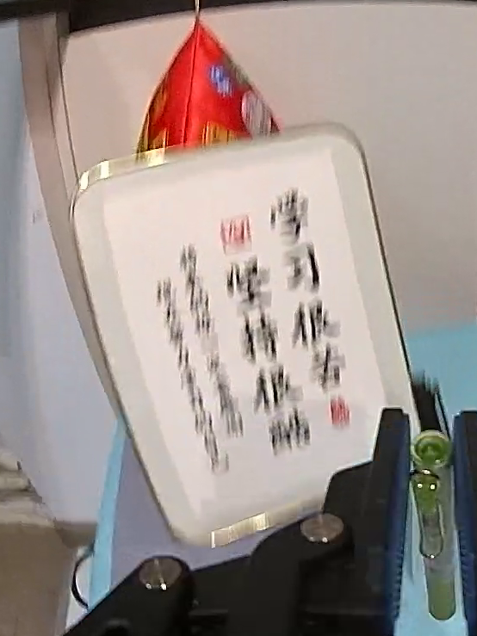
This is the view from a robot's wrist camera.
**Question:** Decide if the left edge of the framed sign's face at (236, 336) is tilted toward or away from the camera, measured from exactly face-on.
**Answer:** Toward

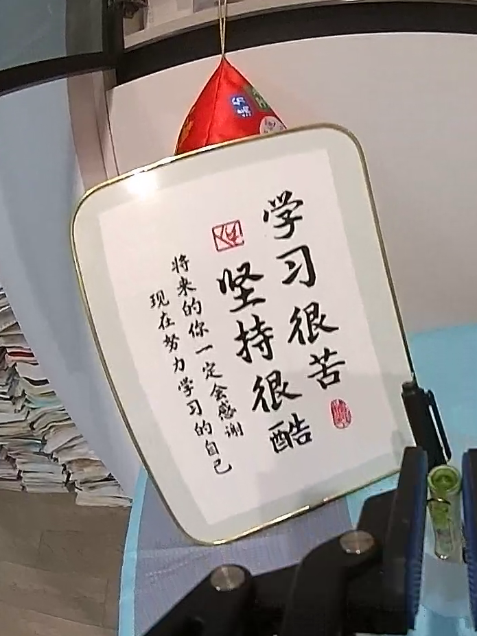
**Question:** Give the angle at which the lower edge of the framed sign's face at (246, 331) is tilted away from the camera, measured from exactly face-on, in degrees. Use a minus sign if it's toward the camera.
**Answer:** 6

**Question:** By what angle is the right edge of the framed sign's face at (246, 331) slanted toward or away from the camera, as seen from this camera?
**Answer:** Away by 3°

